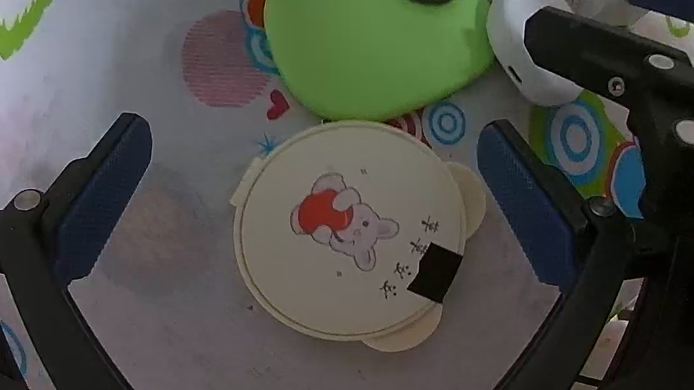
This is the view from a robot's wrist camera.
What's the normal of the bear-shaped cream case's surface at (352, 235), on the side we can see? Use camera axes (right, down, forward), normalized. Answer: (0.16, -0.07, -0.99)
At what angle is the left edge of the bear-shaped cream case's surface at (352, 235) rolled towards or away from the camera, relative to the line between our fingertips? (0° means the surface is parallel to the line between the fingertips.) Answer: 3 degrees towards the camera
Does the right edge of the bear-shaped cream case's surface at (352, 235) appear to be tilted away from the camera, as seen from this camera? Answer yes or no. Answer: yes
